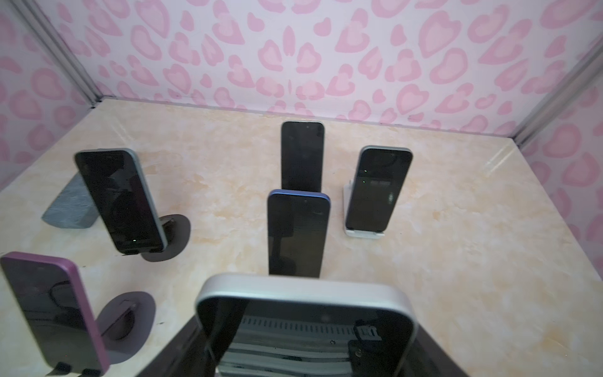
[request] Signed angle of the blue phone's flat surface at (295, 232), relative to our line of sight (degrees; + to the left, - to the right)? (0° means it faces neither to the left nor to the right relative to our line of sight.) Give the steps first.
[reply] Normal (right, down, forward): (-0.04, 0.51, -0.86)
Result: 5
